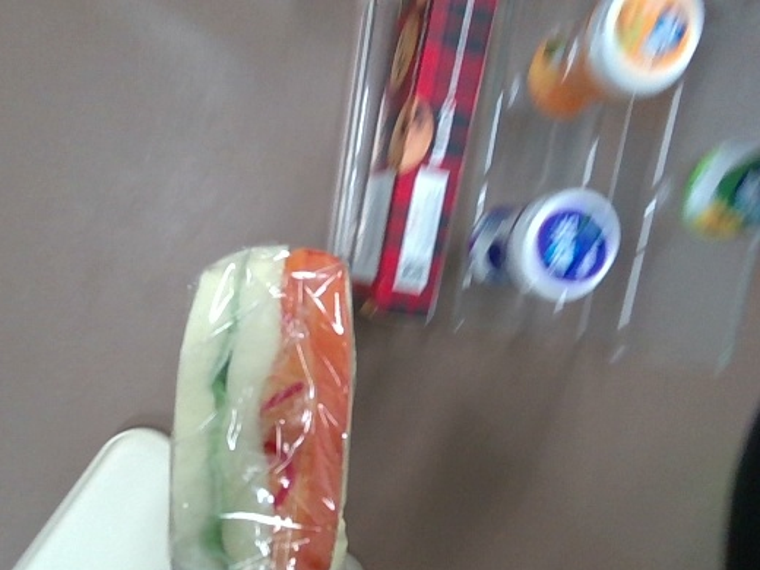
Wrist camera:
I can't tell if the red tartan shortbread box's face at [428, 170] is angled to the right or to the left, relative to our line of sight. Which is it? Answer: To the right.
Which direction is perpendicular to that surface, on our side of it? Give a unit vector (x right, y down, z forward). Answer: (0.25, 0.07, -0.97)
